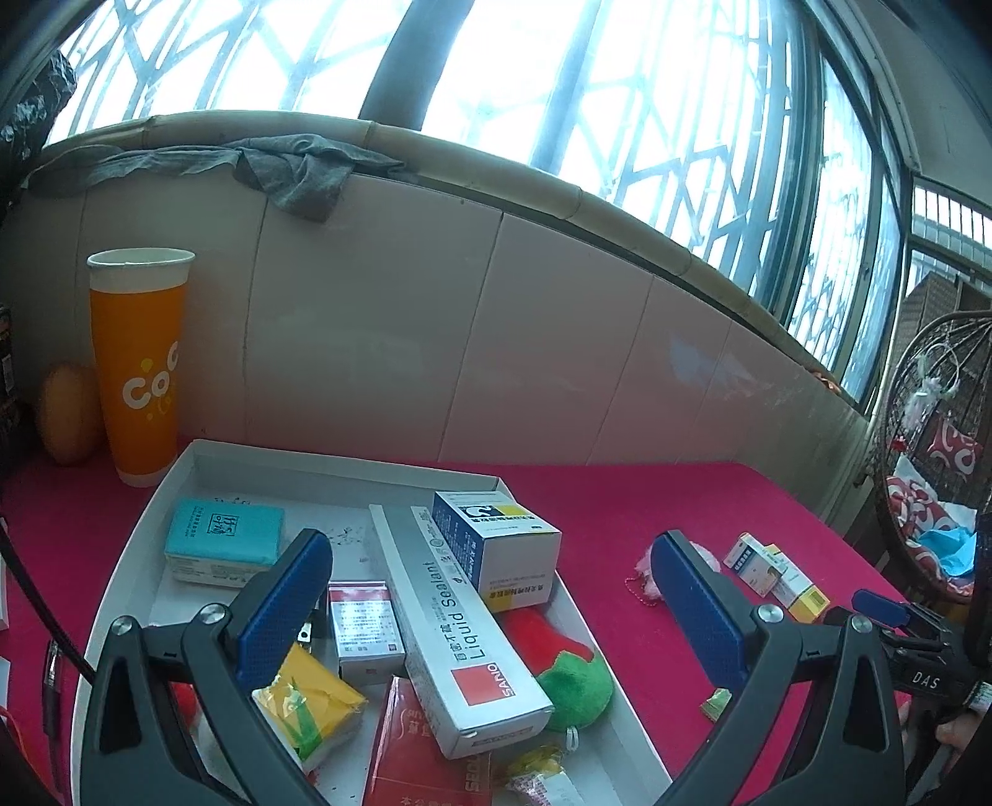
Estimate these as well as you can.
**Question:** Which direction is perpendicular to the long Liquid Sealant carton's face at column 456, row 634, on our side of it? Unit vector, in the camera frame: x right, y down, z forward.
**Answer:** (0.25, -0.95, -0.18)

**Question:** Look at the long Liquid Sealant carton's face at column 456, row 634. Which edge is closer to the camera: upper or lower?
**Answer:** the lower edge

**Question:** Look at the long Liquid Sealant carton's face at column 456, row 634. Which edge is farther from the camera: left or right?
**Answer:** the right edge

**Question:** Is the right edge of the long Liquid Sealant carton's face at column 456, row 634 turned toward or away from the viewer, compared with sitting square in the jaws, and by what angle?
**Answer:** away from the viewer by 14 degrees

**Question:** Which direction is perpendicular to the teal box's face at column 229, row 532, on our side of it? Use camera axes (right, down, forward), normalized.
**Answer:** (0.30, -0.88, -0.36)

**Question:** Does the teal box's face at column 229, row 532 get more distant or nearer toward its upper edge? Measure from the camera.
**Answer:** more distant

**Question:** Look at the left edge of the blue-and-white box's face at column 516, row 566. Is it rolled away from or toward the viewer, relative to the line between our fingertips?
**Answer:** toward the viewer

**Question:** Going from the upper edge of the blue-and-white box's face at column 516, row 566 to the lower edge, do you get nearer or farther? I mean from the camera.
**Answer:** farther

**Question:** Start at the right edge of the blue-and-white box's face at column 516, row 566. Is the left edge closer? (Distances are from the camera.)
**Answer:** yep

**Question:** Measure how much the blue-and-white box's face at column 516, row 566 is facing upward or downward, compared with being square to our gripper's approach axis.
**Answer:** upward by 8 degrees

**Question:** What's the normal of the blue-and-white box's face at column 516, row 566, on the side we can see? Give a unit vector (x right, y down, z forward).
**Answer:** (0.44, 0.08, -0.89)

